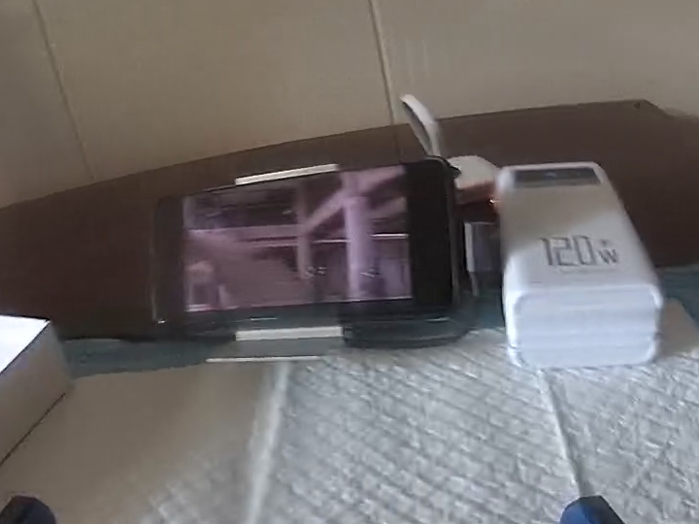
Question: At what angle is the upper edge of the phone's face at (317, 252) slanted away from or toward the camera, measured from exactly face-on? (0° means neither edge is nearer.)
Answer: 6° away.

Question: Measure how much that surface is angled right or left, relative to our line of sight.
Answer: 21° left.

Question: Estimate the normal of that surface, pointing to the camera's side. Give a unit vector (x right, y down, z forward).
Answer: [-0.30, -0.08, -0.95]

